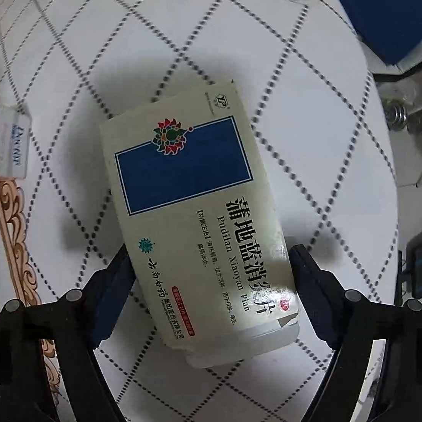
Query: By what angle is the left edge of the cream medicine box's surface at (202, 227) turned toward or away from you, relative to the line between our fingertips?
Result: away from me by 2°
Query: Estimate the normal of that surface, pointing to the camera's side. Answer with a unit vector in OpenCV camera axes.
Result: (-0.03, 0.05, -1.00)
